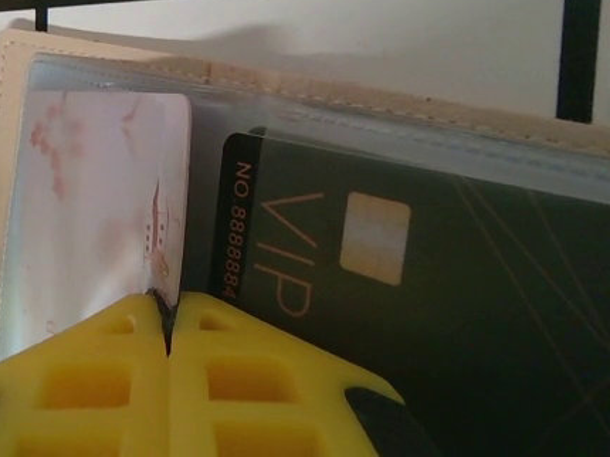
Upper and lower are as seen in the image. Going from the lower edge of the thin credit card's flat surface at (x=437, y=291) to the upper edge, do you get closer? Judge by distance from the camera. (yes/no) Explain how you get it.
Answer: Normal (right, down, forward): (-0.37, 0.15, -0.92)
Result: Yes
